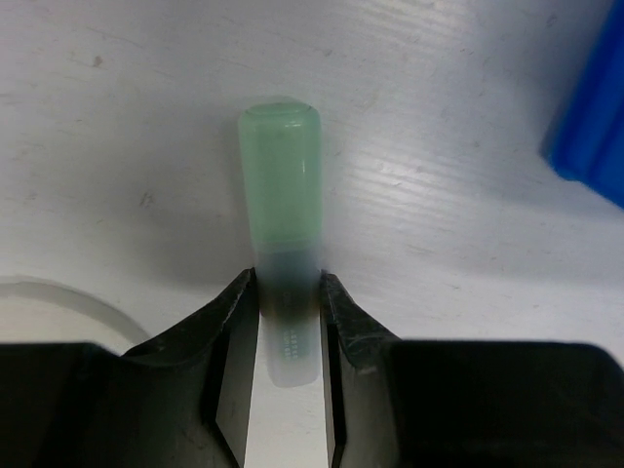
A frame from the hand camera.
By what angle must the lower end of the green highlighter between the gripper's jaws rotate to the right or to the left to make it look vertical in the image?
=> turn it 4° left
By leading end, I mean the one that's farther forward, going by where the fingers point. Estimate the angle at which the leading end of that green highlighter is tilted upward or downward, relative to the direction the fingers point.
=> 70° up
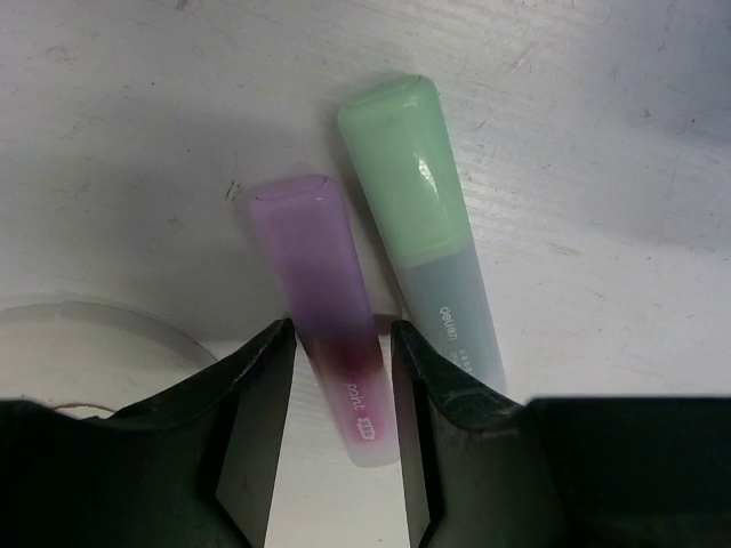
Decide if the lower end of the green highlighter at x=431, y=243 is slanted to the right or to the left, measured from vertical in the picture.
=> right
